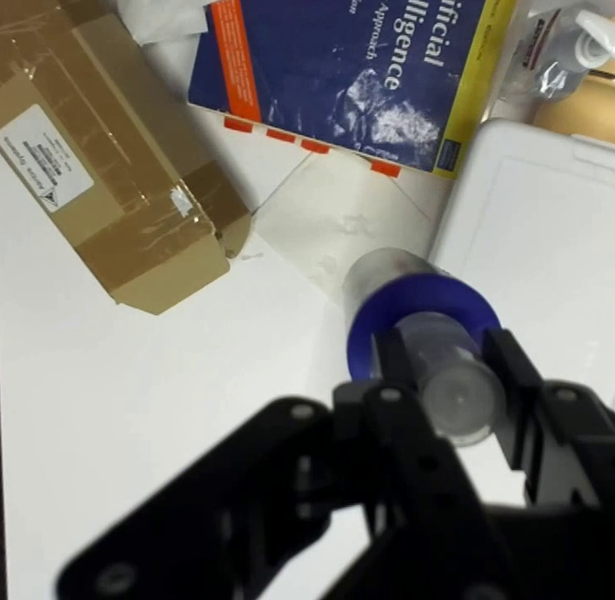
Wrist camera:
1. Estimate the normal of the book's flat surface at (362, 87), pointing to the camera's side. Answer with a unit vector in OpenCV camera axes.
[-0.03, 0.30, -0.95]
